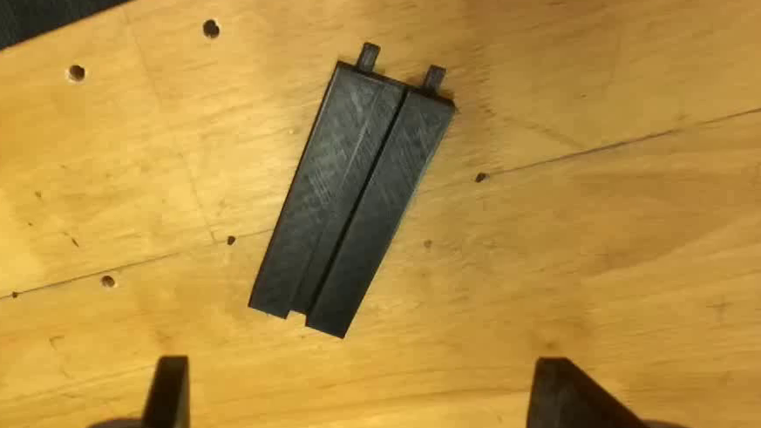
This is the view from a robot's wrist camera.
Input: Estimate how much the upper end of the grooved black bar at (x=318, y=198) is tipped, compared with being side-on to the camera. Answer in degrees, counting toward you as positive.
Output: 22
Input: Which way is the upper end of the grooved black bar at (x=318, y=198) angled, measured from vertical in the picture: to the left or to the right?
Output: to the right
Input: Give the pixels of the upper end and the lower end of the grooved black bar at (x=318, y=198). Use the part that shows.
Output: (x=372, y=72) and (x=269, y=315)
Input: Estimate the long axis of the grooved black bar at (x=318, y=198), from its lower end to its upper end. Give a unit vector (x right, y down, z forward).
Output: x=0.40, y=-0.85, z=-0.34
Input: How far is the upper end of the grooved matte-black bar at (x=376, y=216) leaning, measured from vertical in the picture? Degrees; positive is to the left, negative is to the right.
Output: -24
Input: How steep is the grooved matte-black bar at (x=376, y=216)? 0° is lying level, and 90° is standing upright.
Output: 1°
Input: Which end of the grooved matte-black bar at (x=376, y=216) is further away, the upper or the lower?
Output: the lower end
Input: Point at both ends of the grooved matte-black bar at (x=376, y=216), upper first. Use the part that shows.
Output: (x=433, y=91) and (x=323, y=333)
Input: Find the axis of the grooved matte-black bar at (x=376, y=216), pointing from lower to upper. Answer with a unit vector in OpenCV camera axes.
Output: x=0.38, y=-0.86, z=-0.36
